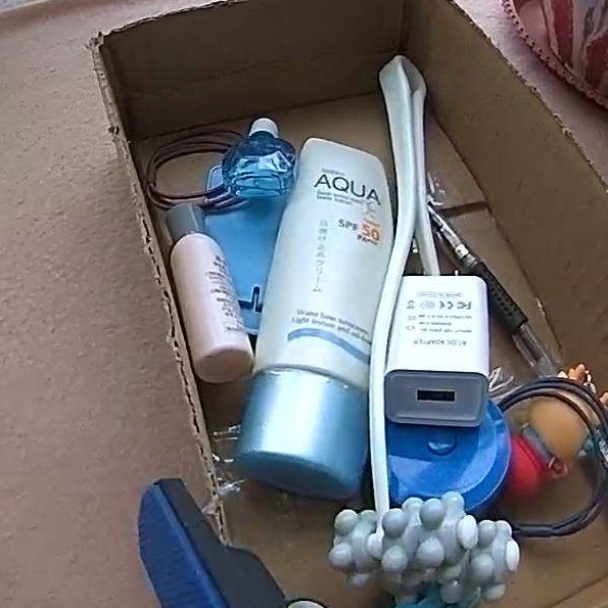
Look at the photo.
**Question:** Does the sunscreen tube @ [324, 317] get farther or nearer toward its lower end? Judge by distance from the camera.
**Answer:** Nearer.

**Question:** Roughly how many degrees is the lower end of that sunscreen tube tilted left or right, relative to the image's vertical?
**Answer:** 9 degrees left.

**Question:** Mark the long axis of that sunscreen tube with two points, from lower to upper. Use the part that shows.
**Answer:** [288, 491] and [341, 140]

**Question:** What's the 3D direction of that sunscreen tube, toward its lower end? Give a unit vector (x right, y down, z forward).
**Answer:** [-0.15, 0.80, -0.58]

